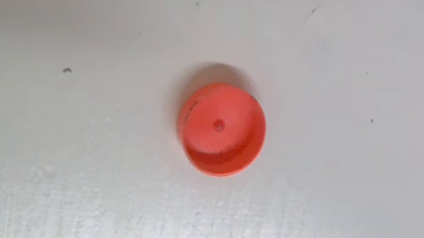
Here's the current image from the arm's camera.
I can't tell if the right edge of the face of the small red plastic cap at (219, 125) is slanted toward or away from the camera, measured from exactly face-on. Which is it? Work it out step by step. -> Normal (right, down, forward): x=0.28, y=0.26, z=-0.92
Result: away from the camera
